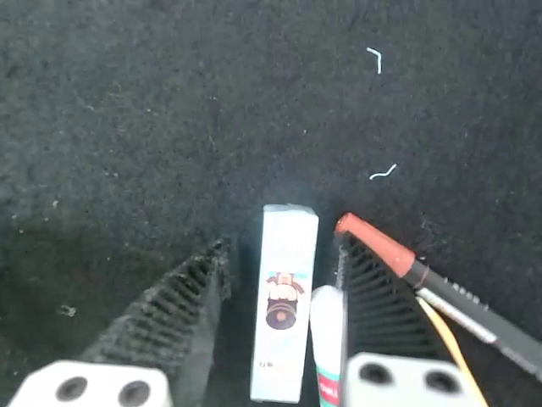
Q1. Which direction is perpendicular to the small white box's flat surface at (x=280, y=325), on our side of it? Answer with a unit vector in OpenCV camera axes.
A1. x=0.00, y=0.19, z=-0.98

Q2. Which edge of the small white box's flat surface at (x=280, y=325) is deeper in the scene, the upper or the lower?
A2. The lower edge.

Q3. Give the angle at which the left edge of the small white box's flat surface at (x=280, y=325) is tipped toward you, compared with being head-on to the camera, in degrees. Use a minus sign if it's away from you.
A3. 1

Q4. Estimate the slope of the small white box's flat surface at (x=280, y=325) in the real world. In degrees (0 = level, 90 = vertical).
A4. 2°.

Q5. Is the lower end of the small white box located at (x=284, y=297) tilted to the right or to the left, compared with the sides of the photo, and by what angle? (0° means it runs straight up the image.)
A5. To the left by 6°.

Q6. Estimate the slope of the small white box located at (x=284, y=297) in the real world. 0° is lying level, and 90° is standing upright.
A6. 1°.

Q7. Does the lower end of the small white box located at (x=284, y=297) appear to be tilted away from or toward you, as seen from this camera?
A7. Away from me.

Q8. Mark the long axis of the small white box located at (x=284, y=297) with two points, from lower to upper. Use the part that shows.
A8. (x=273, y=402) and (x=293, y=205)

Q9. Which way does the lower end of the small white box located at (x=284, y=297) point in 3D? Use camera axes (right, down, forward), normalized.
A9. x=-0.09, y=0.98, z=0.18

